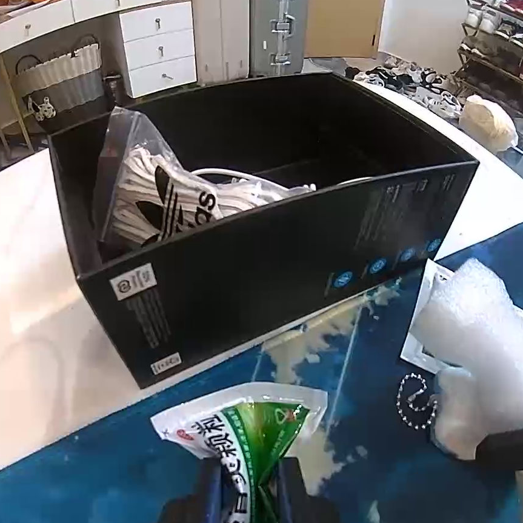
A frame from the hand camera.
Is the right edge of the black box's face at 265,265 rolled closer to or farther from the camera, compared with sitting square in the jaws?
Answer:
farther
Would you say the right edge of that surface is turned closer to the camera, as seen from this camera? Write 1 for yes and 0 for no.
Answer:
0
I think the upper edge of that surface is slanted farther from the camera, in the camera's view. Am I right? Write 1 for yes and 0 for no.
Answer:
0
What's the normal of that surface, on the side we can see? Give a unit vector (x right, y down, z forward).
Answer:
[0.48, 0.64, -0.60]
